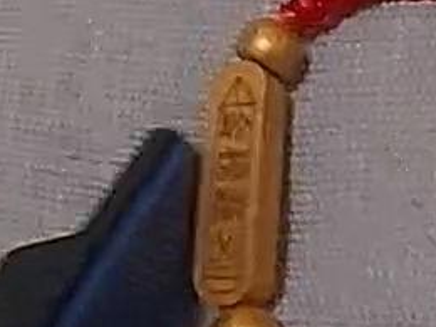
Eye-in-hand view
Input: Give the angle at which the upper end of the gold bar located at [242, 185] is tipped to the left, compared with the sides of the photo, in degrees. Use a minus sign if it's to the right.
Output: -4
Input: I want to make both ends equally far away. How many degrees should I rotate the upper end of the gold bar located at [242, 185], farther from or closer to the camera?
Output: turn it 20 deg closer to the camera
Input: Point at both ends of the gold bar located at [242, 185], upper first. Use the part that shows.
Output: [253, 60] and [235, 310]
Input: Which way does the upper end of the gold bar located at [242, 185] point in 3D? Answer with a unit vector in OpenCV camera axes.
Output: (0.10, -0.93, 0.36)
